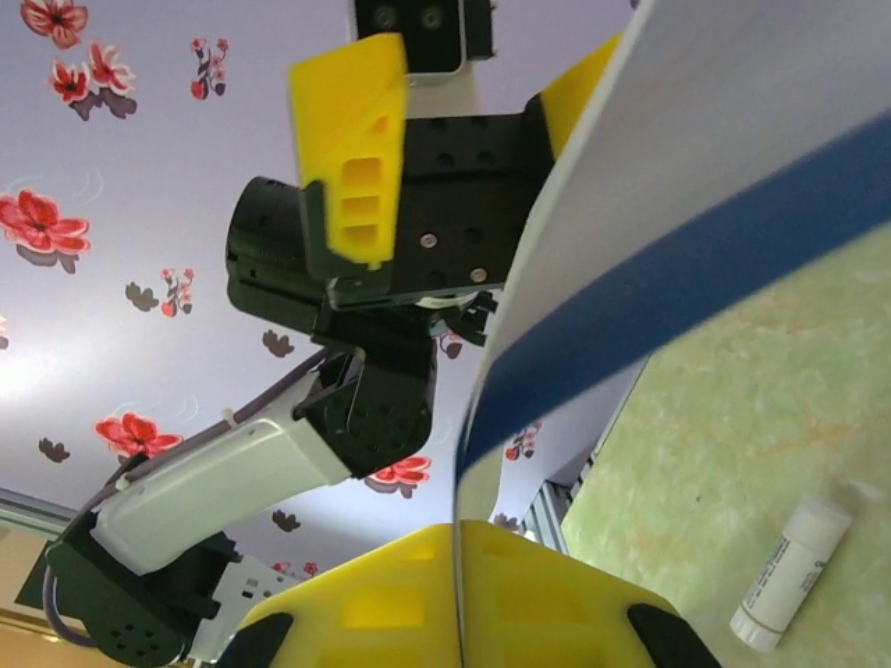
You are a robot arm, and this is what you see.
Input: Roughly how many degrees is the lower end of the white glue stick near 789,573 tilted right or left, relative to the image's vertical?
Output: Left by 30 degrees.
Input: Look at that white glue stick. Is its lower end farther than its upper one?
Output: Yes.
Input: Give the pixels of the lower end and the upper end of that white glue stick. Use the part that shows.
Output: 747,644 and 831,503
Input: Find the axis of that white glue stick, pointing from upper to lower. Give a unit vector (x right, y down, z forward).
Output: (-0.37, 0.91, 0.19)
